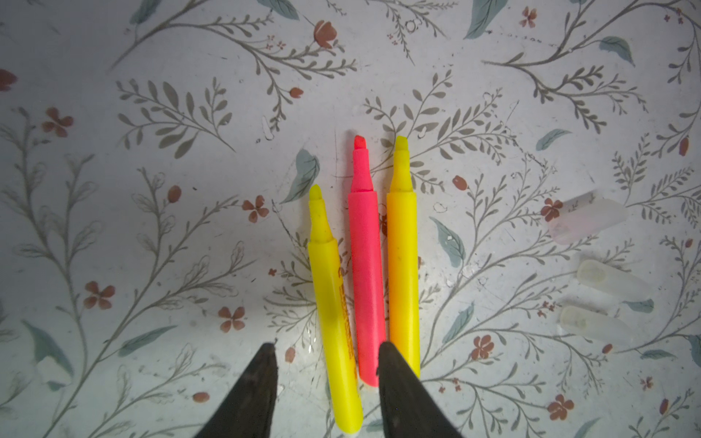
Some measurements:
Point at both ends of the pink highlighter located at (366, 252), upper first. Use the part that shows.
(359, 135) and (373, 386)
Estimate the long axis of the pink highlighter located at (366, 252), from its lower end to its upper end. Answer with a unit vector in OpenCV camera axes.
(-0.07, -0.99, -0.10)
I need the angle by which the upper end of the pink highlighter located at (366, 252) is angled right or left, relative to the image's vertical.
3 deg left.
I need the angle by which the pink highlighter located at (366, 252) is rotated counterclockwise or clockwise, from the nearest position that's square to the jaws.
5 deg counterclockwise.
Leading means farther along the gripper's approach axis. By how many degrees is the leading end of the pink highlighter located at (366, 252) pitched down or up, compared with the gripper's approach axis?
68 deg up.
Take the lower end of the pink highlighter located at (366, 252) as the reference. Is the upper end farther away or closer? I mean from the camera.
Closer.
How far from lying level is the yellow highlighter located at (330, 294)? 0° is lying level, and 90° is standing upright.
1 deg.
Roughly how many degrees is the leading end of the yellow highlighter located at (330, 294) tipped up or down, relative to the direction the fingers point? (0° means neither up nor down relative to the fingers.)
68 deg up.
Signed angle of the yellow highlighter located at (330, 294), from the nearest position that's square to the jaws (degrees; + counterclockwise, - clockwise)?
10
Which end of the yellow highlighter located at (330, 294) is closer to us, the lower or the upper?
The upper end.
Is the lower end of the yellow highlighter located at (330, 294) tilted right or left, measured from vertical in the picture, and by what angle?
8 deg right.
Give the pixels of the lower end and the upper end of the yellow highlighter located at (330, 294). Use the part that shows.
(350, 434) and (313, 185)
